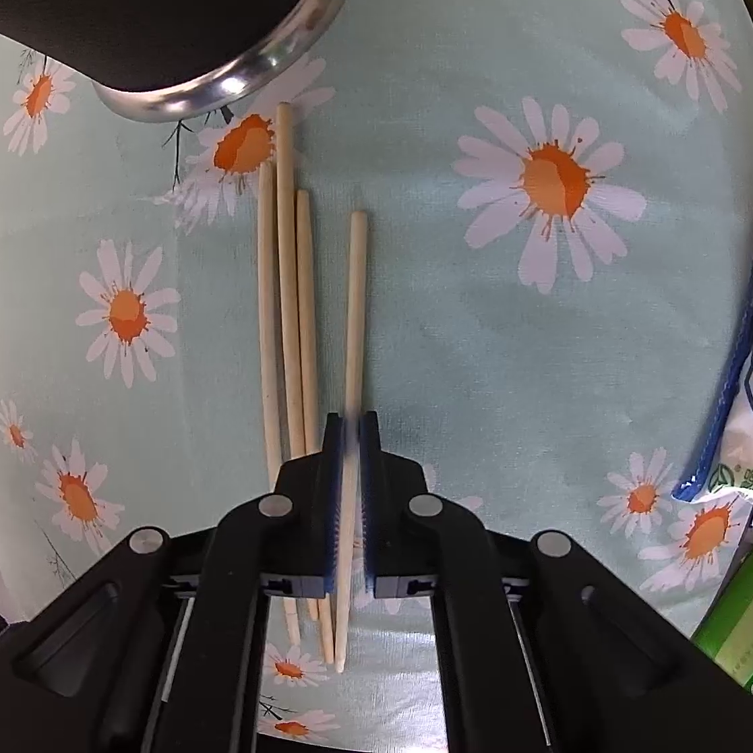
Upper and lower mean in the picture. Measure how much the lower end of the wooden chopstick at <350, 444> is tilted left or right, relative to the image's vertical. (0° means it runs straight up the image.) Left by 2 deg
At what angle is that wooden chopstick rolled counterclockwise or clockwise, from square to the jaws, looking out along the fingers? Clockwise by 2 deg
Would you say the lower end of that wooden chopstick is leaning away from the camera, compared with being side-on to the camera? Yes
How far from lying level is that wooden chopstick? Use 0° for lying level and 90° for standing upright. 0 deg
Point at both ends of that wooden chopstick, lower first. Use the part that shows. <340, 672> and <360, 211>
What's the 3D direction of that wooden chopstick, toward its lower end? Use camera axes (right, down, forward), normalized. [-0.05, 0.97, 0.23]
